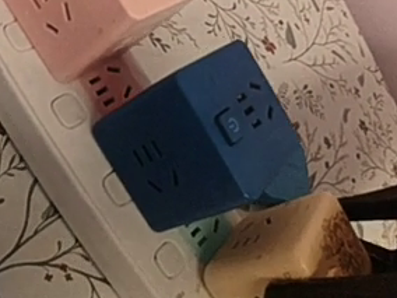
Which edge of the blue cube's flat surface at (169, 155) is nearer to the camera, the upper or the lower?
Upper
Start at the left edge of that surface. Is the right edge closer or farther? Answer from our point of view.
Closer
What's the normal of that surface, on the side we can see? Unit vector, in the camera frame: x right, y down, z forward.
x=-0.47, y=0.40, z=-0.79
